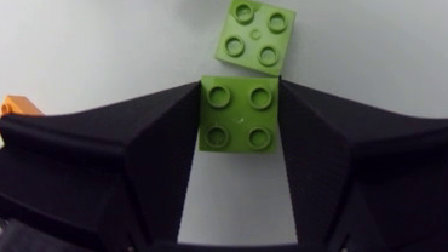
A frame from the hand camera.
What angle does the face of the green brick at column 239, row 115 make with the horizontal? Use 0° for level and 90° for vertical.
6°
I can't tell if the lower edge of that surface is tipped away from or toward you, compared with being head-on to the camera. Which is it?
away
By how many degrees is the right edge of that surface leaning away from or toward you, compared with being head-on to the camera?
0°
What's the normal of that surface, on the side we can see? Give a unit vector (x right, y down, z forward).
(-0.06, 0.20, -0.98)
